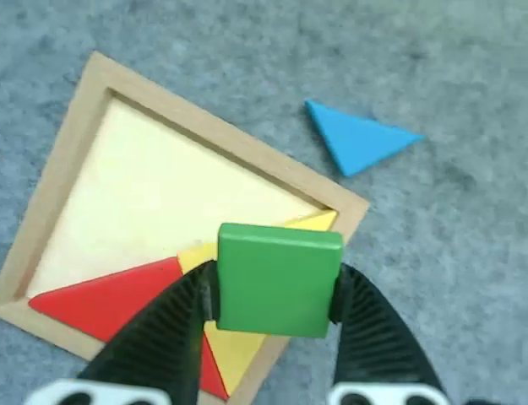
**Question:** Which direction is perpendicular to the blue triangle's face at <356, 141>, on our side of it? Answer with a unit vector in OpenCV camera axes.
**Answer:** (-0.02, 0.15, -0.99)

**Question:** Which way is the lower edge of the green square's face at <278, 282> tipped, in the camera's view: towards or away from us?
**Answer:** Away.

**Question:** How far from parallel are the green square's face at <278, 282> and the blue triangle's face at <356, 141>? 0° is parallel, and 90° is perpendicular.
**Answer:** 13 deg.

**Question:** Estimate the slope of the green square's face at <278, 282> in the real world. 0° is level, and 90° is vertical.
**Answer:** 12 deg.

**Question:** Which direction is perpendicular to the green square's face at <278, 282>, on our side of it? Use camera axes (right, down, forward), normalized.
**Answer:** (-0.06, 0.36, -0.93)

